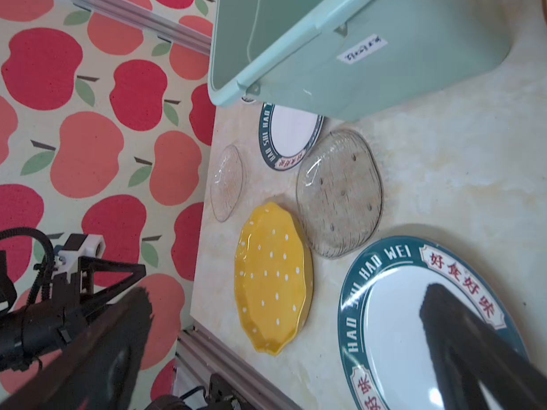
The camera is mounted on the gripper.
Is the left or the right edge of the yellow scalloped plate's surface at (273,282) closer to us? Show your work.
Normal (right, down, forward): [-0.83, -0.08, -0.56]
Result: Right
